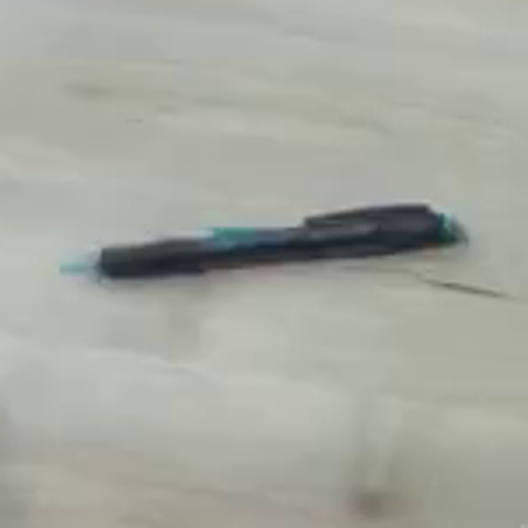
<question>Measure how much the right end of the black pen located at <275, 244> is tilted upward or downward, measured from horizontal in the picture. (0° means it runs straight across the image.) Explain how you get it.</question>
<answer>Ends: right <460, 222>; left <67, 269>
Result: 7 deg upward.</answer>
